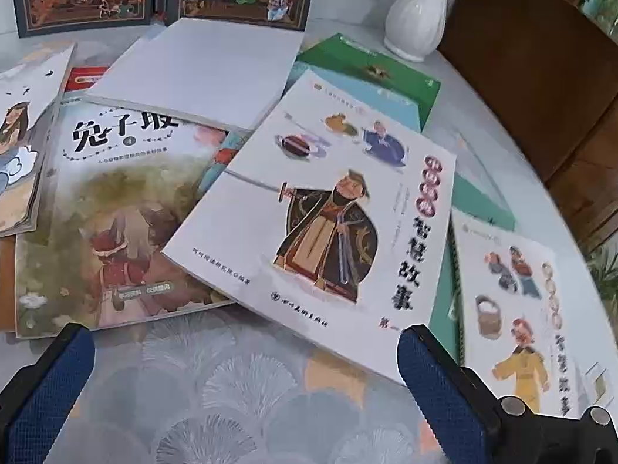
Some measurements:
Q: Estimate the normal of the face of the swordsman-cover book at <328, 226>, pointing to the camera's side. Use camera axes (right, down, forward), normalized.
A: x=0.32, y=-0.48, z=-0.81
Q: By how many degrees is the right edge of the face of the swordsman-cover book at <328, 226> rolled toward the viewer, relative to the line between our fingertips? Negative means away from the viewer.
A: -10
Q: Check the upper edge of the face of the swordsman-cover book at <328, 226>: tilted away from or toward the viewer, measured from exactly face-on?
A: away
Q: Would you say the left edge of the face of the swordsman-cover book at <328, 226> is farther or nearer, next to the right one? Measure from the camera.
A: nearer
